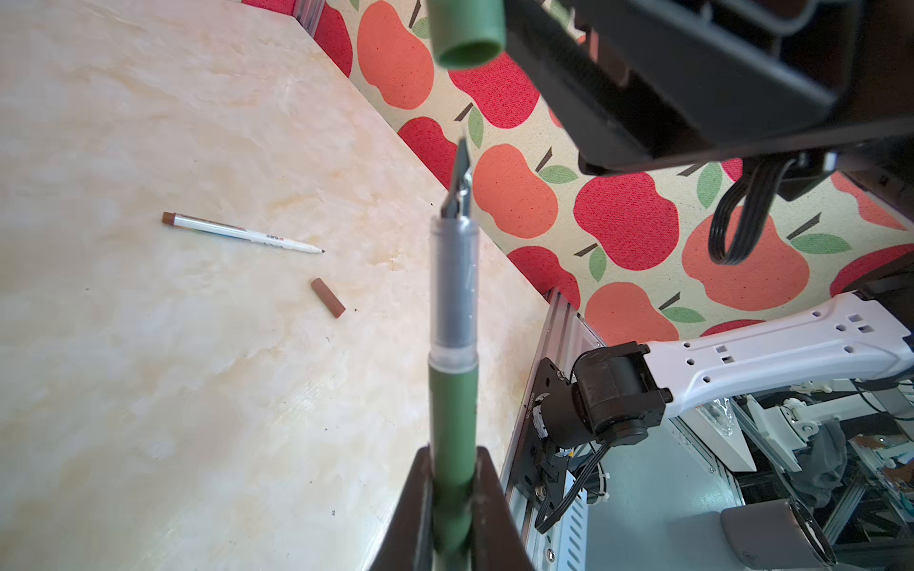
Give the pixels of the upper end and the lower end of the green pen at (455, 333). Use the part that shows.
(457, 139) and (452, 569)
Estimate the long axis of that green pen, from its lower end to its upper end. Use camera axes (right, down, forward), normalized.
[0.01, -0.97, -0.26]
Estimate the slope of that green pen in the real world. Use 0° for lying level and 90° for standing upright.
43 deg
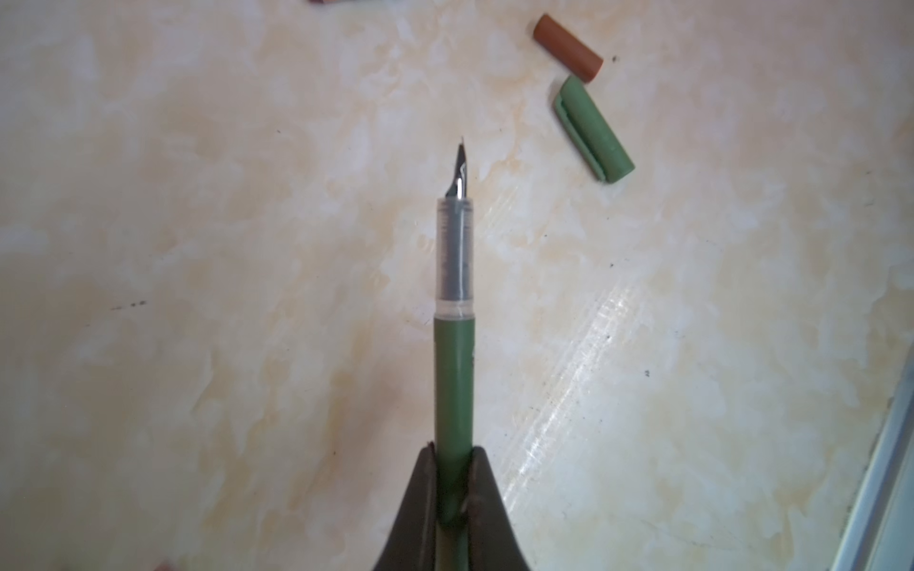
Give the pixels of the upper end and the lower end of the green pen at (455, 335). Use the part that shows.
(457, 142) and (452, 570)
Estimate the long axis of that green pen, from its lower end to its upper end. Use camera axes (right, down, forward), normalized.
[0.01, -1.00, 0.03]
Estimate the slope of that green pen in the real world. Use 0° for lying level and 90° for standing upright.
5 deg
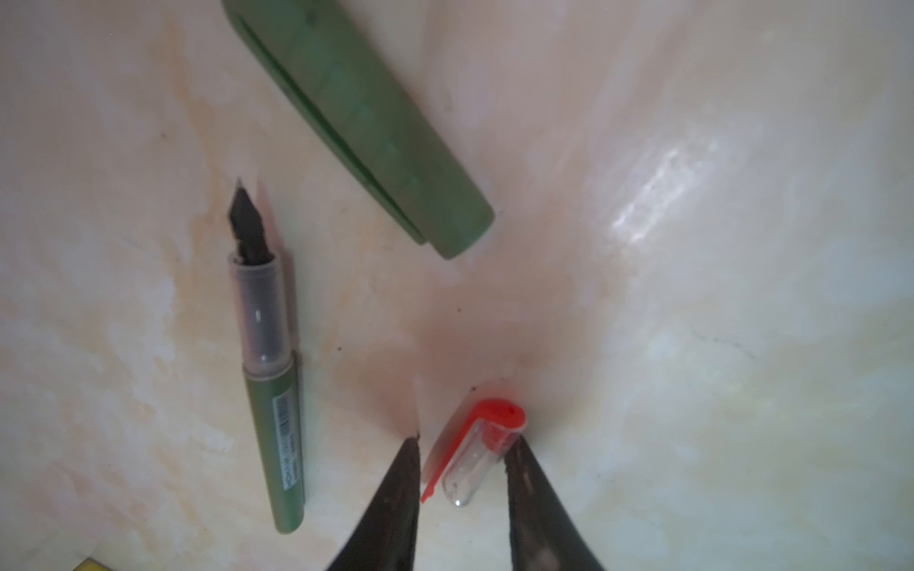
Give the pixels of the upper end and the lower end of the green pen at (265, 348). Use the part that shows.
(240, 181) and (294, 530)
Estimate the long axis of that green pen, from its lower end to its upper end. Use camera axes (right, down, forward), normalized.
[0.15, -0.86, -0.50]
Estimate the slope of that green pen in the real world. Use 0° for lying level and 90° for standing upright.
1 deg
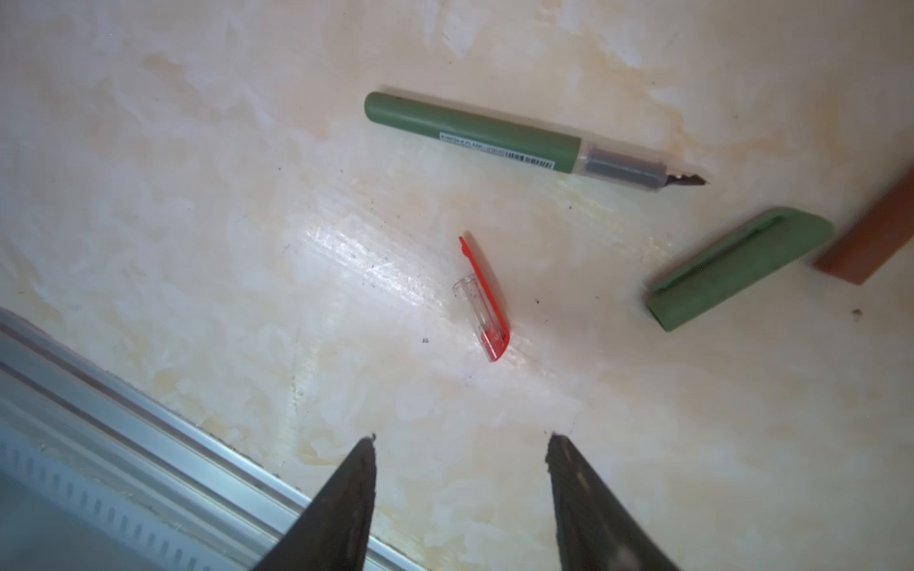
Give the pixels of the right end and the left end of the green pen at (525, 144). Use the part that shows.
(703, 188) and (364, 104)
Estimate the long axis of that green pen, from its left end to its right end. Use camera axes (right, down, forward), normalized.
[0.96, 0.27, -0.10]
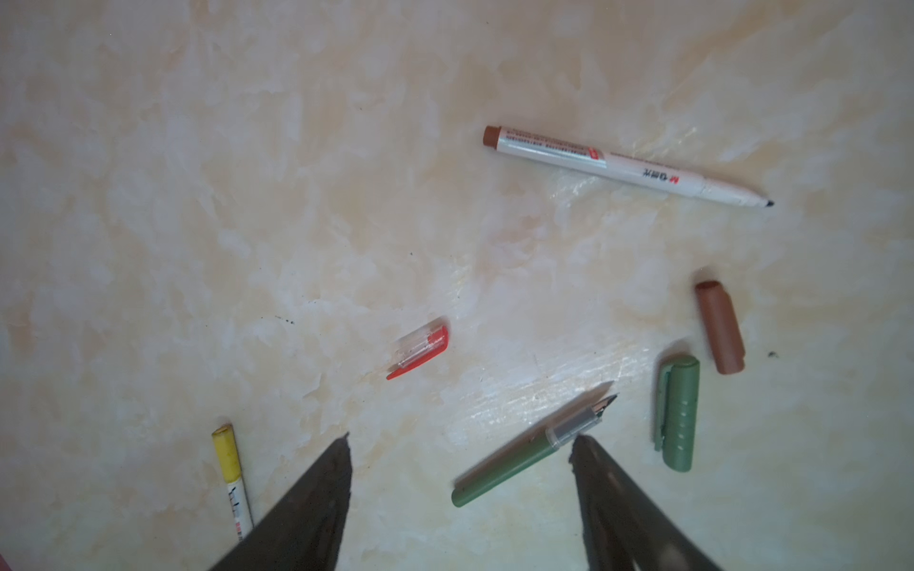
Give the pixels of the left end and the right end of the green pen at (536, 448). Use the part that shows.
(451, 499) and (619, 397)
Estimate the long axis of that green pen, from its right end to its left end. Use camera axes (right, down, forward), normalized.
[-0.71, 0.61, 0.35]
